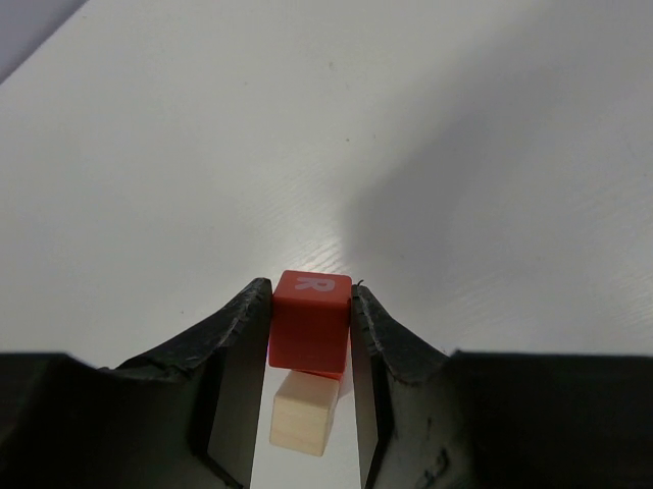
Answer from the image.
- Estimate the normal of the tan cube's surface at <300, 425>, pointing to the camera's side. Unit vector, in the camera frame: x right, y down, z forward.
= (-0.20, 0.17, -0.97)
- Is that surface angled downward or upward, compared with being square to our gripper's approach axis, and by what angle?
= upward by 40°
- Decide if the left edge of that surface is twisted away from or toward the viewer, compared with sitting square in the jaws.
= away from the viewer
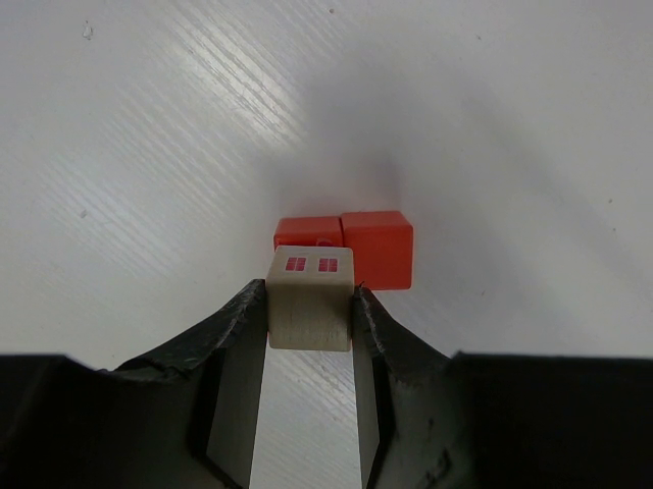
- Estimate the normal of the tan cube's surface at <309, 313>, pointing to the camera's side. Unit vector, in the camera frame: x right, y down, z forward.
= (-0.03, 0.31, -0.95)
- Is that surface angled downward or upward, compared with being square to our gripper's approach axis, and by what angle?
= upward by 32°
